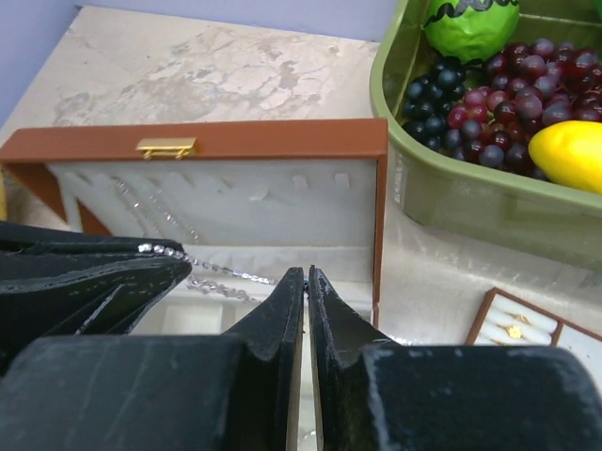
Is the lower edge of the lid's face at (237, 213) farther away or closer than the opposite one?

farther away

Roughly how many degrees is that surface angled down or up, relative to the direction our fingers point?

down by 6 degrees

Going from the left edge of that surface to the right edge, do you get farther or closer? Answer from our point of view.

closer

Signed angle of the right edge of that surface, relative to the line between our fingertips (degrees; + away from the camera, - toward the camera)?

-7

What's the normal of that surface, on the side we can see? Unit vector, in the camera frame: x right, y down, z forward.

x=-0.13, y=0.82, z=-0.56

